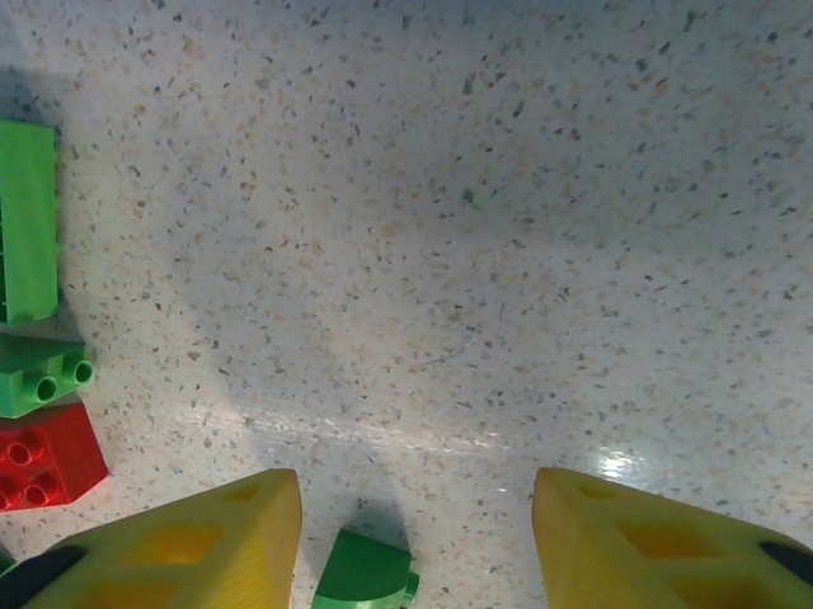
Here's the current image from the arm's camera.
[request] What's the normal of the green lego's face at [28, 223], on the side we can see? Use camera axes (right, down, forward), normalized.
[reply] (0.97, 0.18, -0.13)
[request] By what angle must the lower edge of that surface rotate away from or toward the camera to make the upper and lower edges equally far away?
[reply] turn it toward the camera by 10 degrees
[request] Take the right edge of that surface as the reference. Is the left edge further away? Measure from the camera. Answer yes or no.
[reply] no
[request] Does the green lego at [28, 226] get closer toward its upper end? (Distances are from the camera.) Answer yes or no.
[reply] yes
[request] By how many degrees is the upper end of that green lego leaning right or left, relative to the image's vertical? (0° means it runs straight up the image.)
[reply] left by 2 degrees
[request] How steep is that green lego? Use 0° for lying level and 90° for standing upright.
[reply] 1 degree
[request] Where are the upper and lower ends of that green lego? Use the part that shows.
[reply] [24, 122] and [31, 325]
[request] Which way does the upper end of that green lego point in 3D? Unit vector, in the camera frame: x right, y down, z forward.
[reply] (0.15, -0.96, -0.23)
